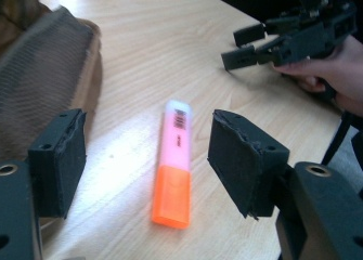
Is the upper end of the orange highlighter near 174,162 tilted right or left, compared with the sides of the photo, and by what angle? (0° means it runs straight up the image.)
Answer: right by 3°
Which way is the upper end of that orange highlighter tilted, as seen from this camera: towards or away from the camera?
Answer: away
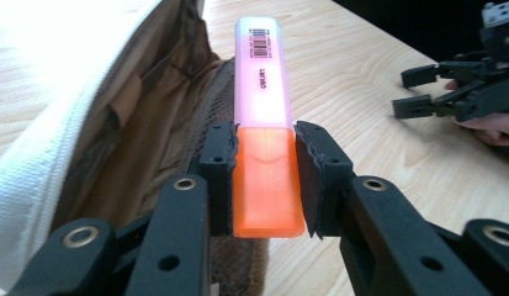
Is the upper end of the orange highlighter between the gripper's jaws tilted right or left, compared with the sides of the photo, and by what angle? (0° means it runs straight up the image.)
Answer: left by 5°
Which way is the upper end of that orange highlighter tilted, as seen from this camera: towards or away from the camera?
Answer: away
